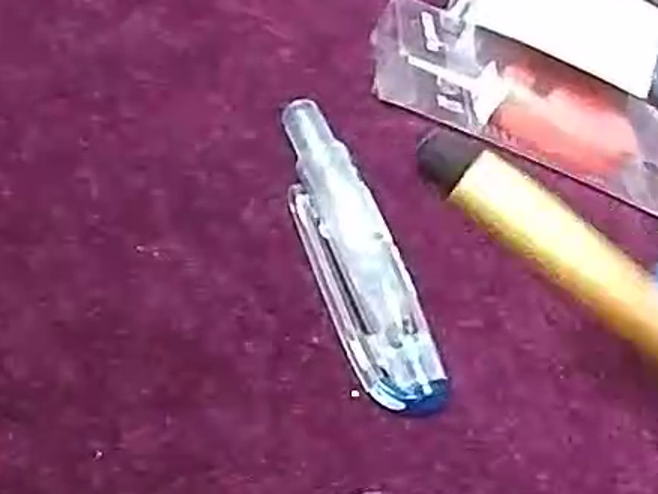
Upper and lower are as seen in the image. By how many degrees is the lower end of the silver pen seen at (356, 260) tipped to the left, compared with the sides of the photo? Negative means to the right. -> -21
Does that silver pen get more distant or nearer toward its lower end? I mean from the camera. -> Nearer
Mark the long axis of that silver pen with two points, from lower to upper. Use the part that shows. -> (414, 419) and (291, 103)
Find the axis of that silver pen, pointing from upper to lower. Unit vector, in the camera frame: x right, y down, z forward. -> (0.31, 0.82, -0.48)
